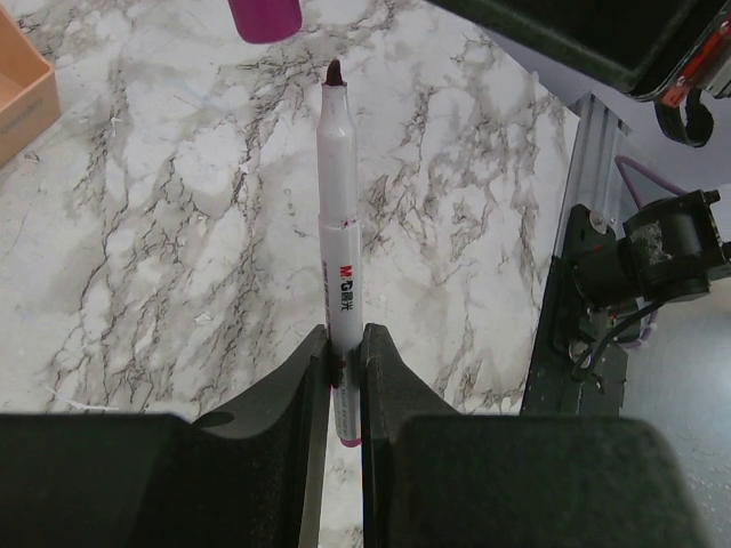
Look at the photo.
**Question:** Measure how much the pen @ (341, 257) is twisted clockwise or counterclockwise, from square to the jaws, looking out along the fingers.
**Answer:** 0°.

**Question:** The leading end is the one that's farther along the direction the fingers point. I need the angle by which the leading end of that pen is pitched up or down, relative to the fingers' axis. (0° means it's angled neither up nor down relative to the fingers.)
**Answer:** 73° up.

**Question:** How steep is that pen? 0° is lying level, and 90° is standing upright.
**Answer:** 45°.

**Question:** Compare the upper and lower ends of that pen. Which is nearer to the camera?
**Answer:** The upper end.

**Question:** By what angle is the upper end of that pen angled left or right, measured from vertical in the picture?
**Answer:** 3° left.

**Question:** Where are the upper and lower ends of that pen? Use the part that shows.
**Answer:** (332, 60) and (350, 446)

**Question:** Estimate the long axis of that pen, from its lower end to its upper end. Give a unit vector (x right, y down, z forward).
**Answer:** [-0.01, -0.84, -0.54]

